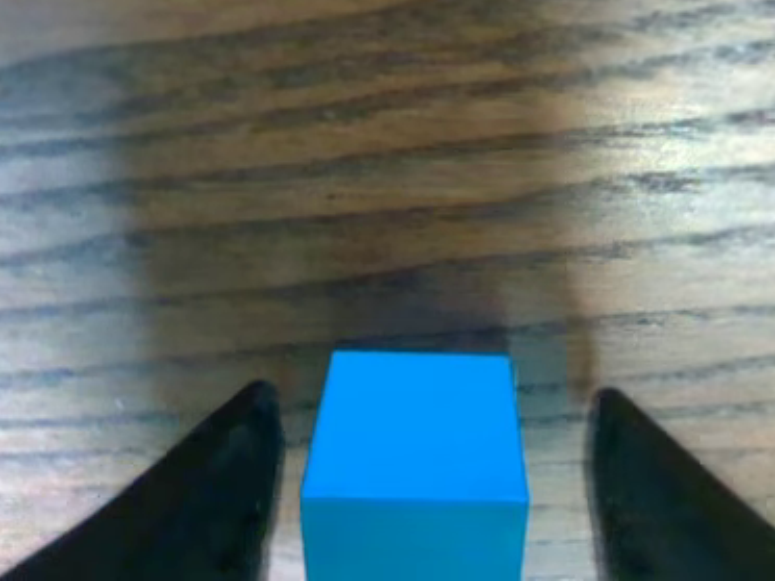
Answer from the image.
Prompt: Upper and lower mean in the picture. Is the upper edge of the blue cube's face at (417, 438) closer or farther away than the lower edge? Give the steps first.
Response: Normal (right, down, forward): x=0.01, y=-0.82, z=-0.57
Result: farther away

